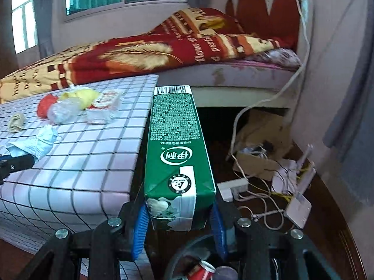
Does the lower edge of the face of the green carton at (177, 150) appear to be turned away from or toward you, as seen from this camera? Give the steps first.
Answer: Normal (right, down, forward): x=0.03, y=-0.74, z=-0.67
Result: Toward
